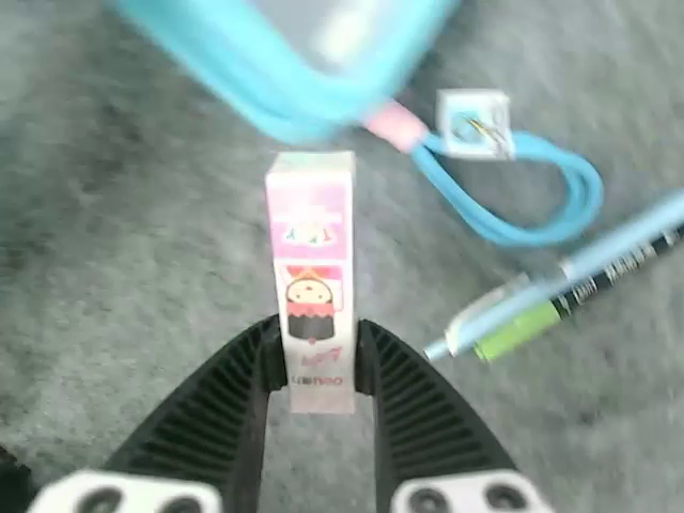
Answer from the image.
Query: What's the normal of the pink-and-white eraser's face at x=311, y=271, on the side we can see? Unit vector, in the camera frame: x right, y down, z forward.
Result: x=-0.06, y=0.44, z=-0.90
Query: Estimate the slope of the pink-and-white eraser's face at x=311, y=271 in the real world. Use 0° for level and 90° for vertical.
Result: 17 degrees
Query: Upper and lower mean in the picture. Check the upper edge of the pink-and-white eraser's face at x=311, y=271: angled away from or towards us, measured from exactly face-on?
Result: Towards us
